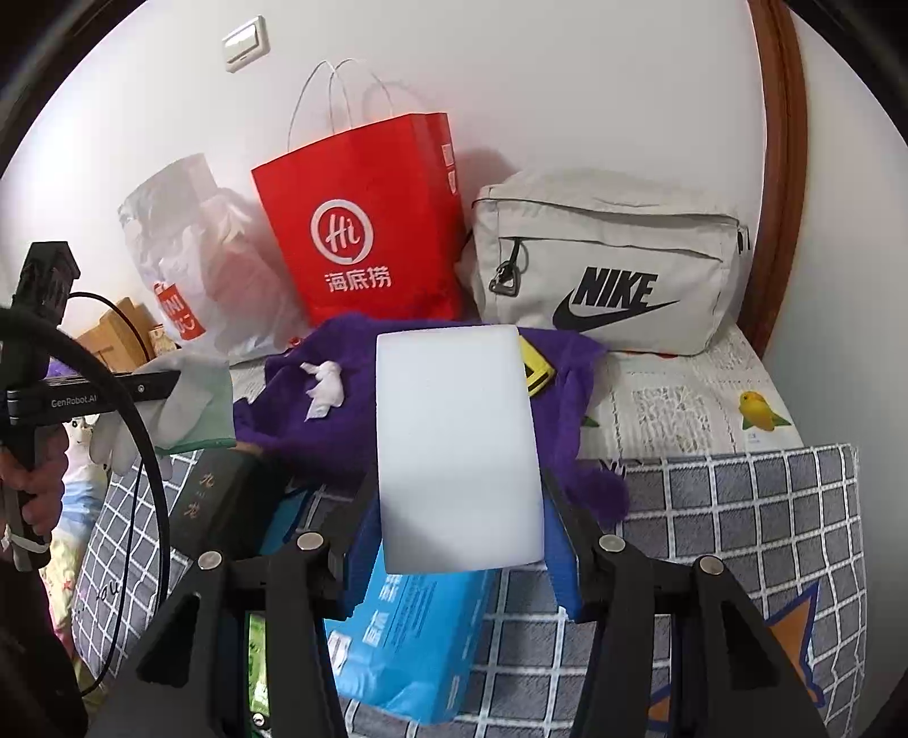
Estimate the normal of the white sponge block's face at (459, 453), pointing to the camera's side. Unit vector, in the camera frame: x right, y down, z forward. x=-0.03, y=-0.20, z=-0.98
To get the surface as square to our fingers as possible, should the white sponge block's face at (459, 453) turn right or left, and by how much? turn it 1° right
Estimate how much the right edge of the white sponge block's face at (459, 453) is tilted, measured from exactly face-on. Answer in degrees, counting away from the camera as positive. -1
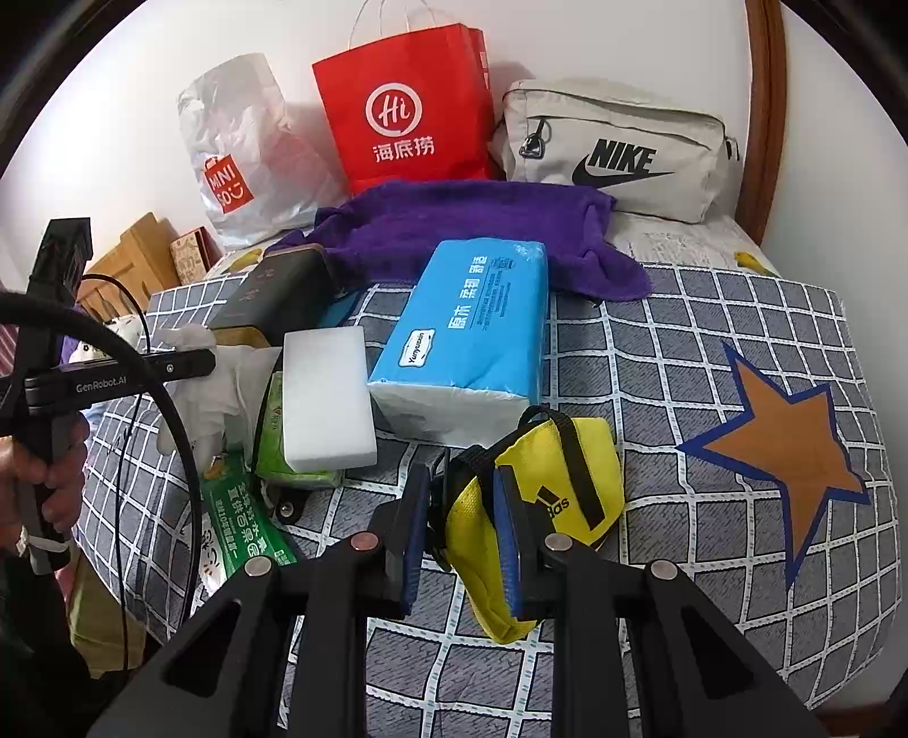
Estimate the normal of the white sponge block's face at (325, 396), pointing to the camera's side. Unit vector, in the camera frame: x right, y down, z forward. x=0.01, y=-0.48, z=-0.88
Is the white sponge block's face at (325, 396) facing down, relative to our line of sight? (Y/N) N
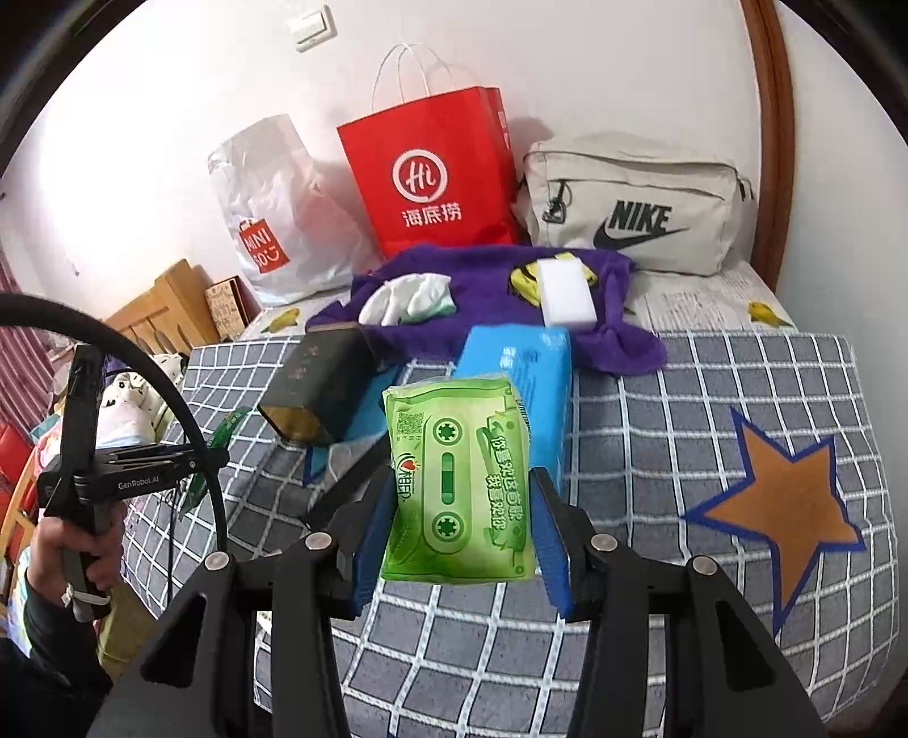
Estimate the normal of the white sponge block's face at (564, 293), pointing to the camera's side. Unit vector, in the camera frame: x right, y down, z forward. x=-0.21, y=-0.33, z=-0.92
